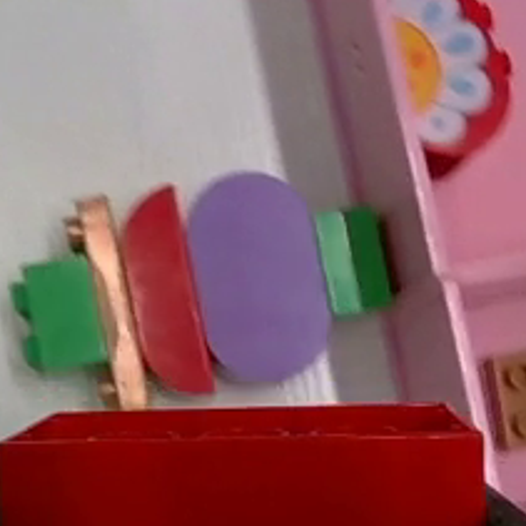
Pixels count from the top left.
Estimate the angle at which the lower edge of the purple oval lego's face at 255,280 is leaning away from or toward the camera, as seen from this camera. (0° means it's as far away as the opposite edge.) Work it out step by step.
Normal (right, down, forward): x=0.11, y=-0.19, z=-0.98
Result: Toward by 10°.
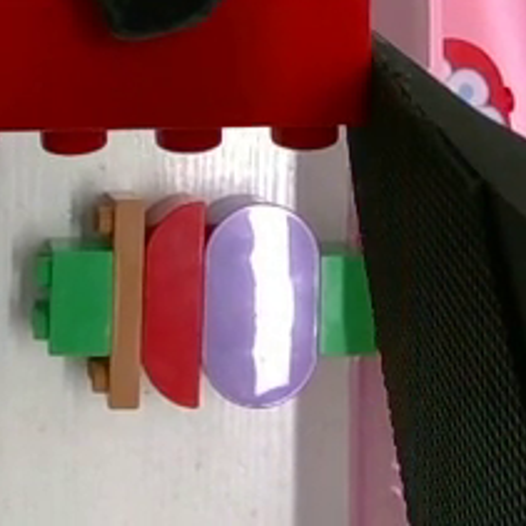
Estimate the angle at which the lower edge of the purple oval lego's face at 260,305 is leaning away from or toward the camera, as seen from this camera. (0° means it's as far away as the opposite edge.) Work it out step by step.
Normal (right, down, forward): x=0.25, y=0.14, z=-0.96
Result: Away by 11°.
